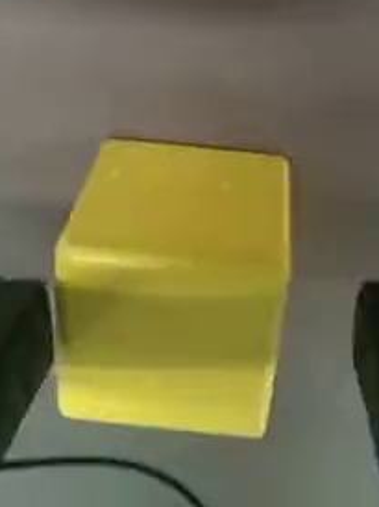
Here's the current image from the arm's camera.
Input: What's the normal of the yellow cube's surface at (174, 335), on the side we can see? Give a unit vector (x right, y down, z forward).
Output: x=-0.12, y=0.58, z=-0.80
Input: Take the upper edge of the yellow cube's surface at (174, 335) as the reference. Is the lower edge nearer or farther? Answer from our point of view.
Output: Farther
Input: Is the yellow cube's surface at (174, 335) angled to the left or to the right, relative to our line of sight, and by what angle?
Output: 10 degrees to the left
